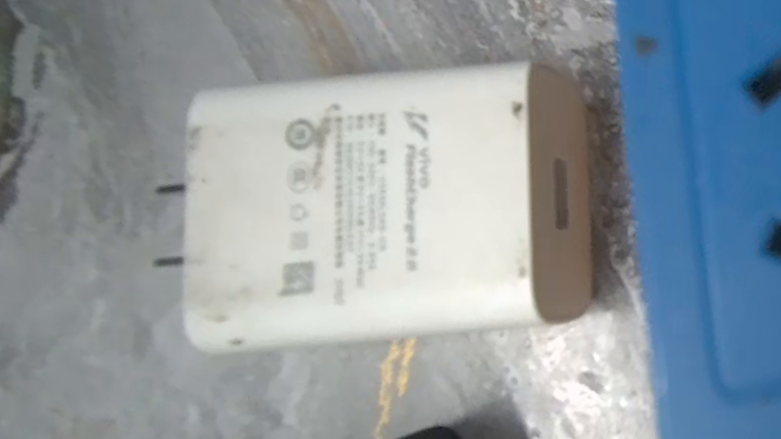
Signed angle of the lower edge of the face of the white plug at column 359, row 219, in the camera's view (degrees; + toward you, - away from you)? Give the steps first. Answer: Normal (right, down, forward): [-0.57, 0.00, -0.82]
Result: 0
